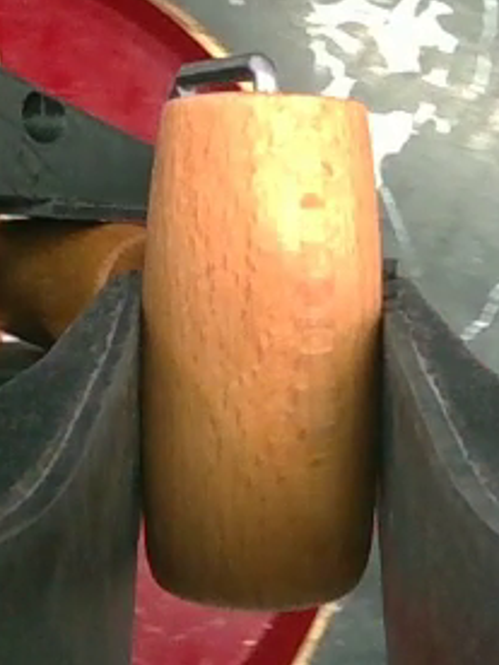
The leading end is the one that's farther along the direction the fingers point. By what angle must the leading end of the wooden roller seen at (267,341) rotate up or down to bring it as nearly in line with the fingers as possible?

turn it down by 32°

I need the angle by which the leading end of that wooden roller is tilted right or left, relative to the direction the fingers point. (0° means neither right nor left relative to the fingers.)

right by 1°

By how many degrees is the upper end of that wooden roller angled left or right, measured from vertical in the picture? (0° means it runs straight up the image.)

0°

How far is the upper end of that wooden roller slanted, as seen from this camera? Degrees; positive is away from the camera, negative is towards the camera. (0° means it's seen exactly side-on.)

-2

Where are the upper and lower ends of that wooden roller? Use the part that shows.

(268,92) and (265,608)

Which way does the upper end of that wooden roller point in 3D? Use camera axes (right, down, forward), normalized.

[0.01, -1.00, -0.02]

